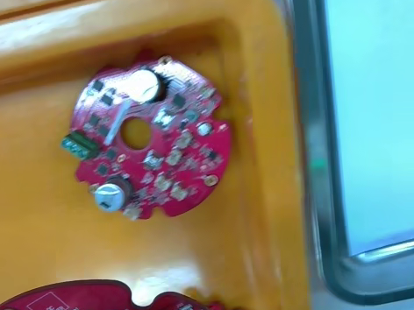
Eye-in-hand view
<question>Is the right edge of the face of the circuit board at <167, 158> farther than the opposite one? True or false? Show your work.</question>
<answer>Normal (right, down, forward): [-0.08, 0.19, -0.98]
Result: False</answer>
